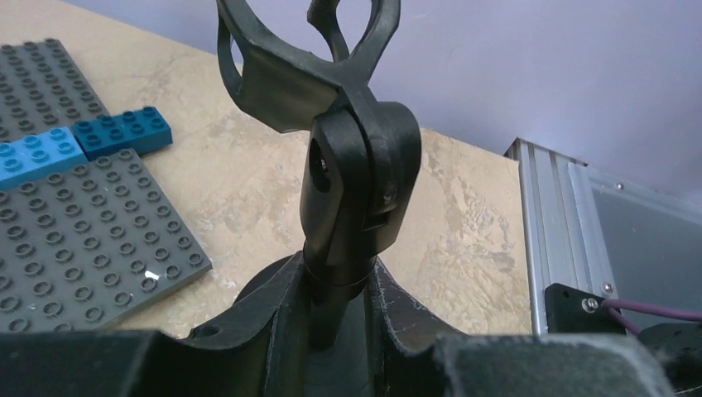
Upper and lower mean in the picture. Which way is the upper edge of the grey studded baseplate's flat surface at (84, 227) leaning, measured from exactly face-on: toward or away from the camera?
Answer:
Away from the camera
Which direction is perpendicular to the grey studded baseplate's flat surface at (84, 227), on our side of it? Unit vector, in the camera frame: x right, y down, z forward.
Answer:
x=0.21, y=-0.58, z=-0.78
